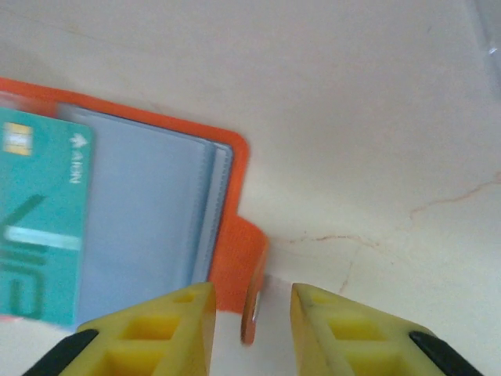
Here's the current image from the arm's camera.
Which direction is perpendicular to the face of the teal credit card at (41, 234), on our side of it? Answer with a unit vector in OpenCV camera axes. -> [-0.01, 0.18, -0.98]
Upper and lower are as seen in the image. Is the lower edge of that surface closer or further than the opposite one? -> Further
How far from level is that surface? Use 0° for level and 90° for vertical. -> 10 degrees
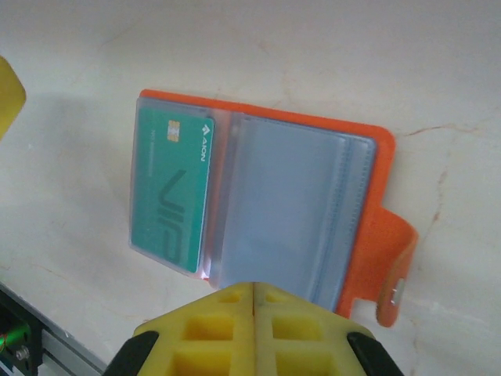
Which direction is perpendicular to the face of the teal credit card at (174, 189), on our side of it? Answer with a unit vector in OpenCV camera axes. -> [-0.50, 0.15, -0.85]
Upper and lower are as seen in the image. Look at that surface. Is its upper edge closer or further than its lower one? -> Closer
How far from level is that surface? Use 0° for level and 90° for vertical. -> 1 degree
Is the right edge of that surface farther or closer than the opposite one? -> Closer
